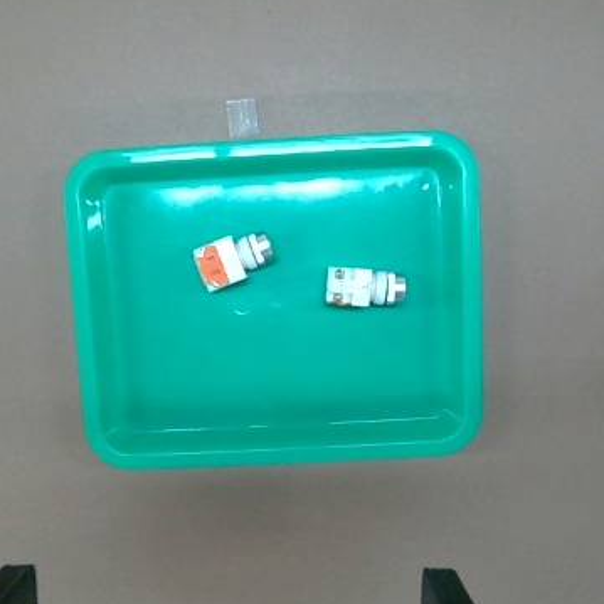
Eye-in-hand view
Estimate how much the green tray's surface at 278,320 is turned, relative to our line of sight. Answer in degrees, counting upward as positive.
-6
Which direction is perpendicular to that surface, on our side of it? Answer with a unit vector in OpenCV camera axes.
[0.02, 0.08, -1.00]
